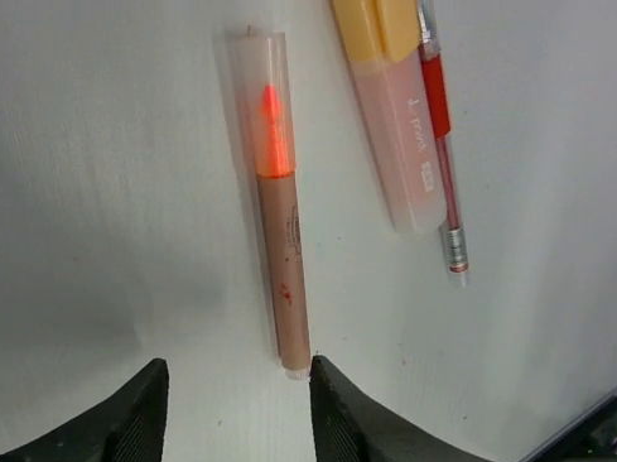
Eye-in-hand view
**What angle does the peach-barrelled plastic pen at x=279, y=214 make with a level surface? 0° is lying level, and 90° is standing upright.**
0 degrees.

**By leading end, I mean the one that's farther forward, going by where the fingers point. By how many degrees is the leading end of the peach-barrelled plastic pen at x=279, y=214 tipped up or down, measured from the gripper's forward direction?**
Up by 70 degrees.

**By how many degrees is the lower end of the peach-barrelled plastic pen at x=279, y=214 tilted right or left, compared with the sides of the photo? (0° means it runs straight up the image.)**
Right by 6 degrees.

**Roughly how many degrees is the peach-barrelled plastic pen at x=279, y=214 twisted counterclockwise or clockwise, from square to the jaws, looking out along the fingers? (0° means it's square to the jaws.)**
Counterclockwise by 8 degrees.

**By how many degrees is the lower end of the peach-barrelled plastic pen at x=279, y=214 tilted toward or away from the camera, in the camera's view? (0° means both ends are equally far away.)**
Away from the camera by 23 degrees.

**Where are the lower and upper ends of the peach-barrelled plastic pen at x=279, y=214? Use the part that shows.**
x=297, y=378 and x=260, y=31

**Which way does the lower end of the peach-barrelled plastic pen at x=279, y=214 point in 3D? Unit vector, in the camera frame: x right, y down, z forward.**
(0.08, 0.92, 0.38)

